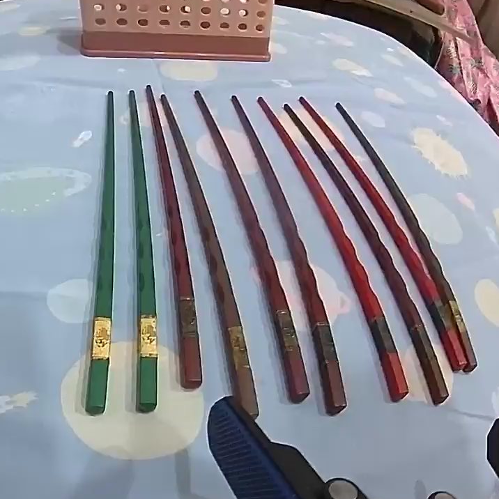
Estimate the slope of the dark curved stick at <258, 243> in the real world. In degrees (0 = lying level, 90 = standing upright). 0 deg.
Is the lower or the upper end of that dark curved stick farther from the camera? The upper end.
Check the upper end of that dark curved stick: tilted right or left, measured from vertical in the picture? Left.
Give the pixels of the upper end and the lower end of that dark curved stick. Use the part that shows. <195, 91> and <300, 402>
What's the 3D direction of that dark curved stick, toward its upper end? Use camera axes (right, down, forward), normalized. (-0.24, -0.73, 0.64)
